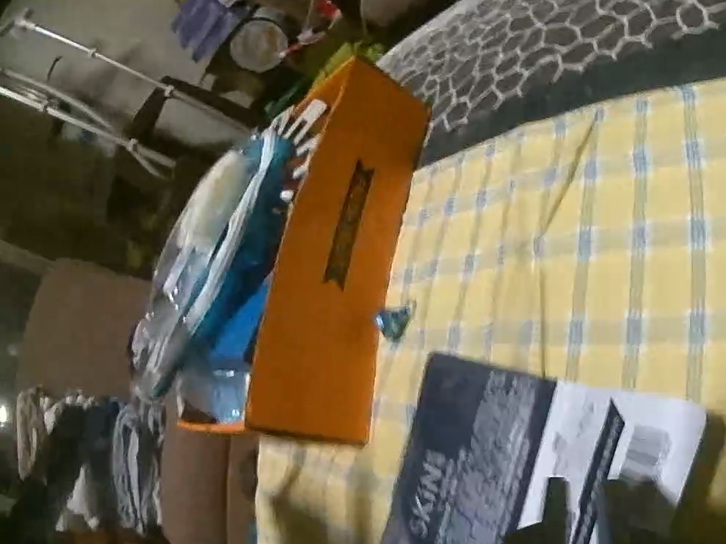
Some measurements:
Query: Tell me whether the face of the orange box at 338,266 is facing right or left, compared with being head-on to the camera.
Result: right
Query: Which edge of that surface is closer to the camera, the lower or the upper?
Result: lower
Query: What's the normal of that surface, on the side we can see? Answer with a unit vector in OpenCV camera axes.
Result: x=0.60, y=-0.20, z=-0.78
